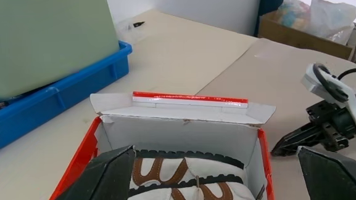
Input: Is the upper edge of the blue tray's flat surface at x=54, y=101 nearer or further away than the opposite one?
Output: nearer
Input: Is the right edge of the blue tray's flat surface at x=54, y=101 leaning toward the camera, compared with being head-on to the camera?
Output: no
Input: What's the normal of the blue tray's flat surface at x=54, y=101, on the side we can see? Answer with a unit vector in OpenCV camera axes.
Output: [0.79, 0.47, -0.40]
